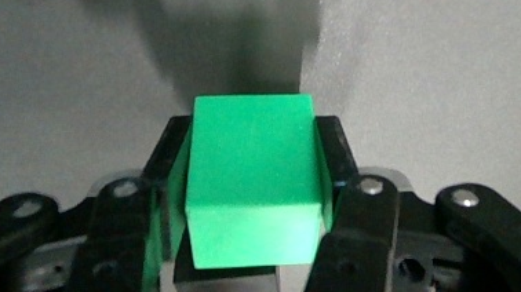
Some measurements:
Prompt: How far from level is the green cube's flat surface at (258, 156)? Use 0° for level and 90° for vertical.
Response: 86°.

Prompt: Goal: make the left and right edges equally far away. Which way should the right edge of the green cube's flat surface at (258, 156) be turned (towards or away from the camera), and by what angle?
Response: 0°.

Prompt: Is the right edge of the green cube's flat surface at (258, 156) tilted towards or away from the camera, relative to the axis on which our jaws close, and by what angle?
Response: 4° away.

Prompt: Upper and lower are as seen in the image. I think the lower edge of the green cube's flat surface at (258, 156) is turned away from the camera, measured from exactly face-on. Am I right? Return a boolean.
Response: False

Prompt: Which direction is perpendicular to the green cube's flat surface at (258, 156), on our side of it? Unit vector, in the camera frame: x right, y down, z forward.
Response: [0.01, -0.55, -0.84]

